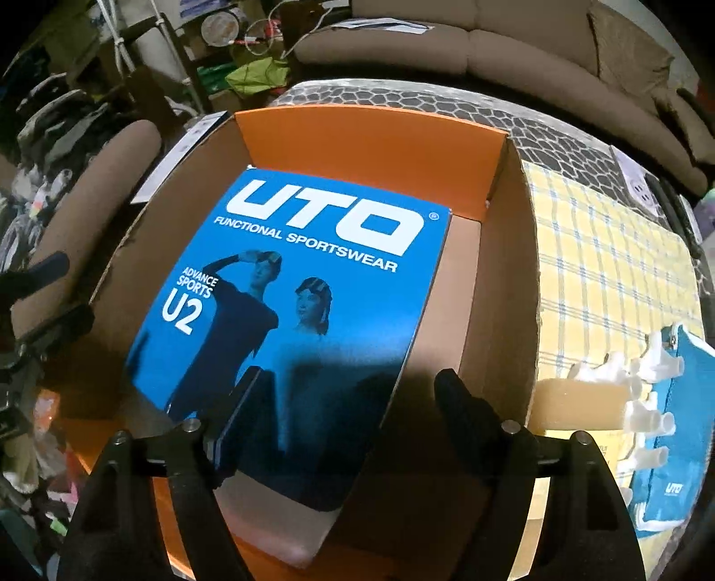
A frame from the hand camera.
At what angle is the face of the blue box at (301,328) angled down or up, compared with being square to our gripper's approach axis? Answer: 40 degrees up
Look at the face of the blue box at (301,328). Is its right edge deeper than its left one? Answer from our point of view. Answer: no
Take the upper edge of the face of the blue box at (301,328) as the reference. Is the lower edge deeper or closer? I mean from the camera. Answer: closer
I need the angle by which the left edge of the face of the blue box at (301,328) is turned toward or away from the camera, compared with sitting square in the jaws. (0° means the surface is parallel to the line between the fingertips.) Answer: 5 degrees away
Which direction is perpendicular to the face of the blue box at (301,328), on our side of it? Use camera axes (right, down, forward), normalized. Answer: [-0.07, -0.44, -0.89]
